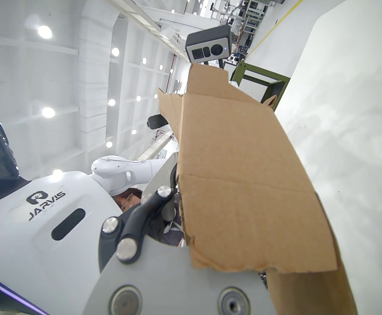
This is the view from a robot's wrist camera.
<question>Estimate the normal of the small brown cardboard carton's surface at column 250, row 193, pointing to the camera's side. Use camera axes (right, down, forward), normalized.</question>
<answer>x=0.10, y=-0.50, z=-0.86</answer>
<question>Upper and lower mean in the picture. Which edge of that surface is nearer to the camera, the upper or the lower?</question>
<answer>lower</answer>
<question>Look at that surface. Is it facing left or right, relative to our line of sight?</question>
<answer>right</answer>
